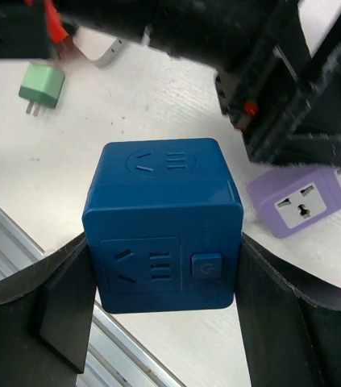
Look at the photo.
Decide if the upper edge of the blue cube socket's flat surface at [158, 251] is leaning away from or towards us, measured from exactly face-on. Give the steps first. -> Normal (right, down, forward): [0.04, 0.48, -0.88]
Result: towards
